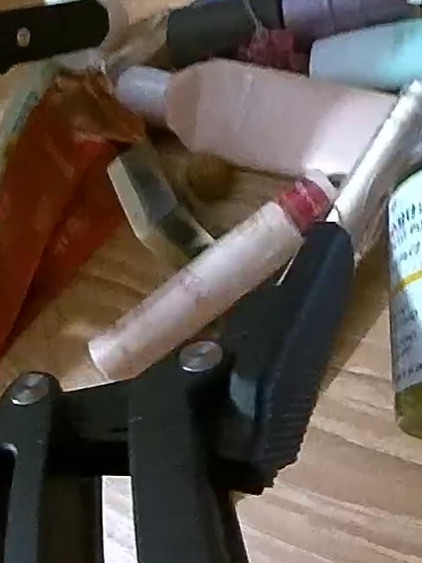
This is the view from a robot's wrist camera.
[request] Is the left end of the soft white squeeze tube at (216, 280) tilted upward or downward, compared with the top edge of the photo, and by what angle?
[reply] Down by 39 deg.
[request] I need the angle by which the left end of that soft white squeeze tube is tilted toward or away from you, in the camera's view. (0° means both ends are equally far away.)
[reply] Away by 12 deg.
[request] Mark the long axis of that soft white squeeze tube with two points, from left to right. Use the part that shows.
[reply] (102, 373) and (332, 185)
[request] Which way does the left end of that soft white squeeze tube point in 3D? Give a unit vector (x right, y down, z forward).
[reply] (-0.76, 0.62, 0.20)
